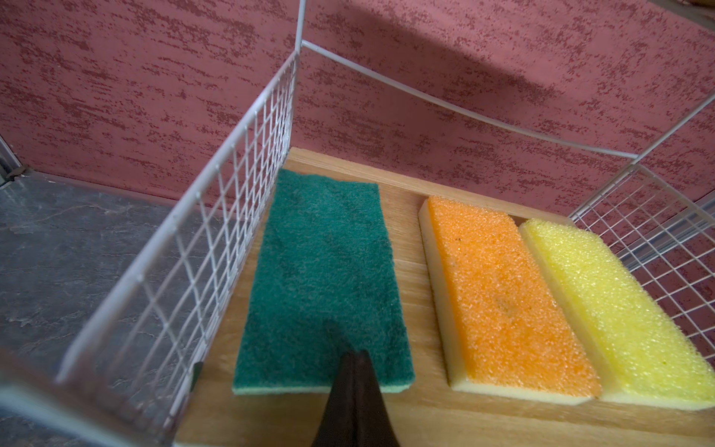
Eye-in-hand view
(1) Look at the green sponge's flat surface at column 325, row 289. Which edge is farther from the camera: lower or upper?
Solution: upper
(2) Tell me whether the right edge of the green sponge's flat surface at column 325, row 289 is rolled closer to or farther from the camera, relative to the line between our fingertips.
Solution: farther
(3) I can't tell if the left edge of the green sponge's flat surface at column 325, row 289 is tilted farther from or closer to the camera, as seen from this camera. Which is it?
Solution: closer
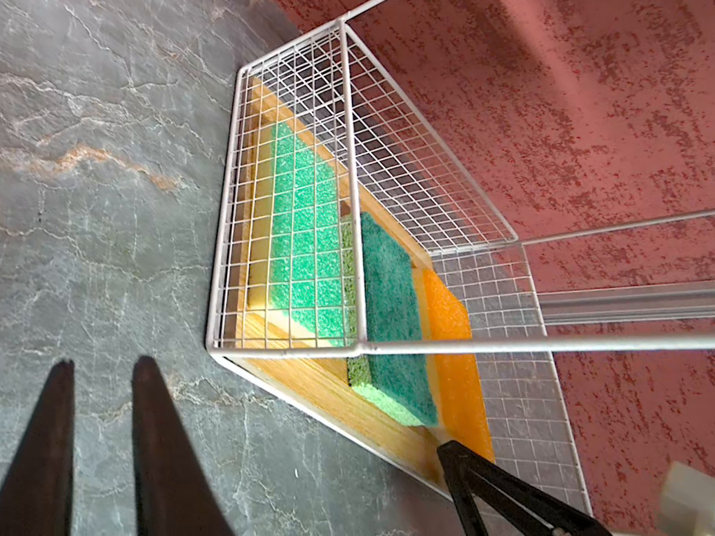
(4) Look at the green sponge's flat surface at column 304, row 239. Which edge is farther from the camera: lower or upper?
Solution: upper
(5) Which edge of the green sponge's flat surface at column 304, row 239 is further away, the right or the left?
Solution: right
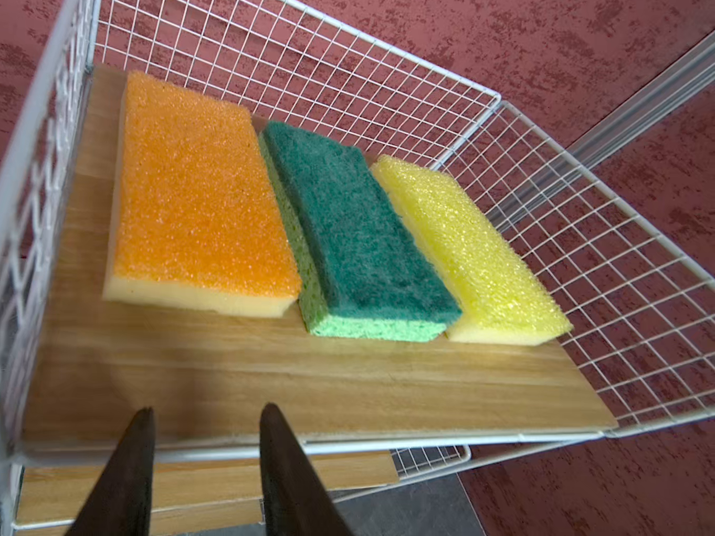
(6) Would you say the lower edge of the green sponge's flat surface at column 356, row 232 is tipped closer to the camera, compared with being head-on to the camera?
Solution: yes
